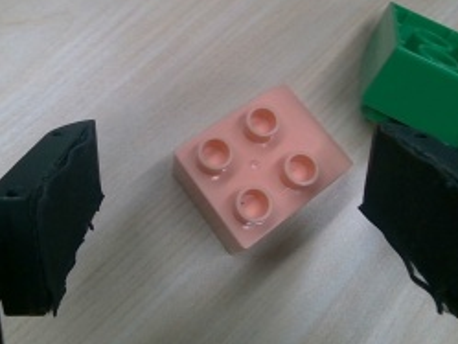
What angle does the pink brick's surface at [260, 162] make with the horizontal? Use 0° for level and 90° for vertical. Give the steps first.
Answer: Normal (right, down, forward): [0.14, -0.21, -0.97]
Up: [0.16, -0.27, -0.95]
Result: 4°
